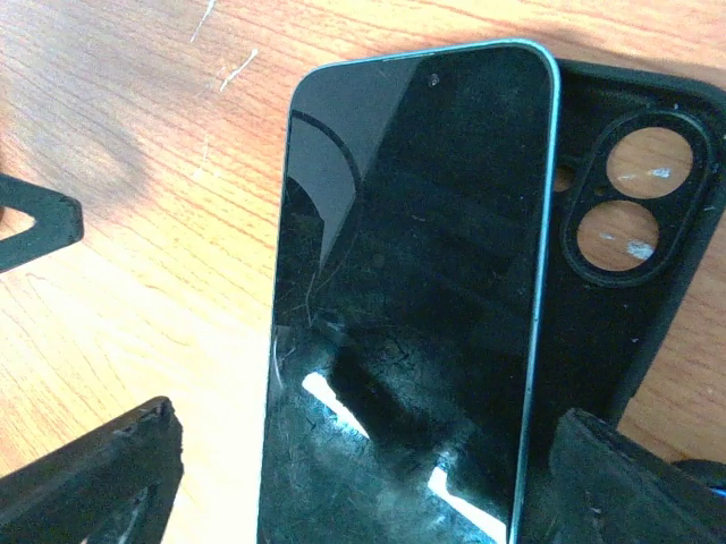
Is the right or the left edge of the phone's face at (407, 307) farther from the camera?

left

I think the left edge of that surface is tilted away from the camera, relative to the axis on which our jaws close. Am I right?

yes

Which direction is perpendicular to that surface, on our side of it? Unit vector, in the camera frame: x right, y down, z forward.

(-0.49, 0.03, -0.87)

